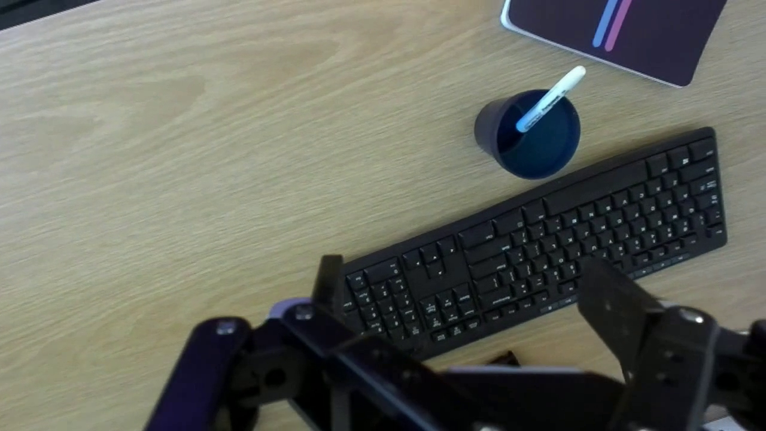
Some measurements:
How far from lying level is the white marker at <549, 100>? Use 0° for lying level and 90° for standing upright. 56°.
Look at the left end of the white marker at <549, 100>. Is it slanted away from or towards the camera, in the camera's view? Away.
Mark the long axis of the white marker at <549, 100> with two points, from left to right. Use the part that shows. <518, 130> and <584, 67>
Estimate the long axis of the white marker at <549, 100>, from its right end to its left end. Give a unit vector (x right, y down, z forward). (-0.23, 0.31, 0.92)
